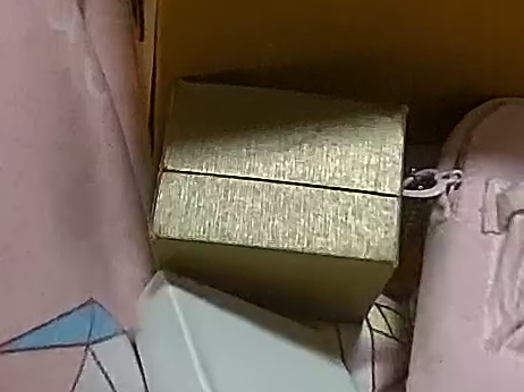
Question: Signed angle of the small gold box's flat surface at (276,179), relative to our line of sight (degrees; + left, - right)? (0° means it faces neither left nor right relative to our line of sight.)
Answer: -4

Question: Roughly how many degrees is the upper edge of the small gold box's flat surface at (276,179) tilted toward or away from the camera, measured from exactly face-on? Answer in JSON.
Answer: {"direction": "away", "degrees": 22}

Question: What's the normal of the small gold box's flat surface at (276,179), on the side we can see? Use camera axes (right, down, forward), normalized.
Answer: x=0.05, y=-0.35, z=-0.93

